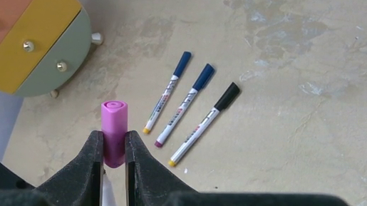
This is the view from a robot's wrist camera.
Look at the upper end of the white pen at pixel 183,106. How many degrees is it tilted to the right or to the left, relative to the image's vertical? to the right by 35°
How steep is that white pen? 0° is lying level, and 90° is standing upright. 0°
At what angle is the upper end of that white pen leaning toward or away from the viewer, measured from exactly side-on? away from the viewer by 1°
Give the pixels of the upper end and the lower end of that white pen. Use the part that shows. 212,66 and 156,146
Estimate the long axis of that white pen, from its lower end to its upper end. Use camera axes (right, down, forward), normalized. (0.56, -0.83, 0.03)
